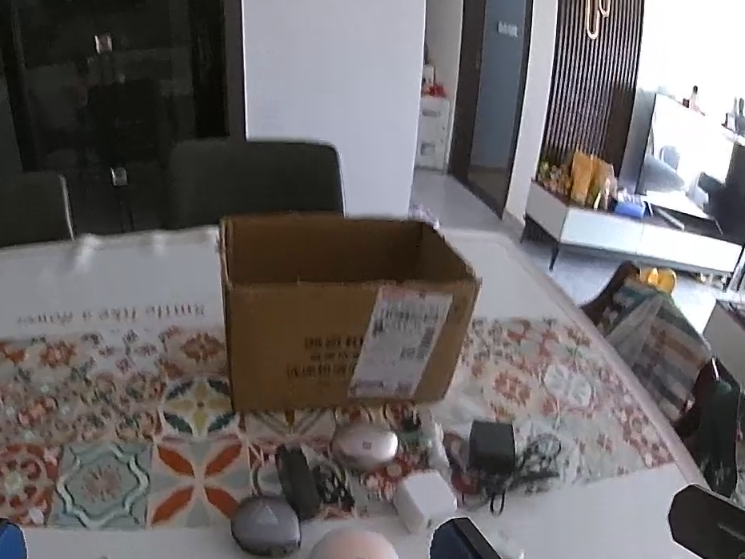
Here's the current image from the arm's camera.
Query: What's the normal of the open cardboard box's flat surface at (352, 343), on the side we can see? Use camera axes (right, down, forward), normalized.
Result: x=0.26, y=0.52, z=-0.81
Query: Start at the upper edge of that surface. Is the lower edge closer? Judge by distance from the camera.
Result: no
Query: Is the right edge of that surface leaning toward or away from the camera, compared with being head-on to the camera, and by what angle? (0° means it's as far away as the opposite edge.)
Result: away by 17°
